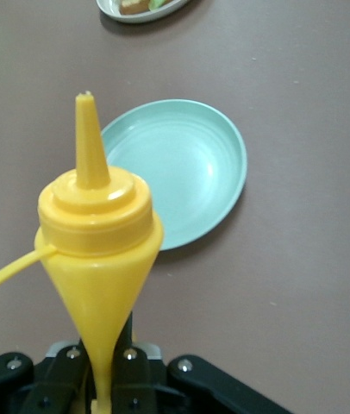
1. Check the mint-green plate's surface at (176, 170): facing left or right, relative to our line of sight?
left
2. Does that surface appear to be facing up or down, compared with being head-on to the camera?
up
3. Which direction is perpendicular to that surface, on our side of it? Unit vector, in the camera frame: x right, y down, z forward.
(-0.23, -0.40, -0.89)
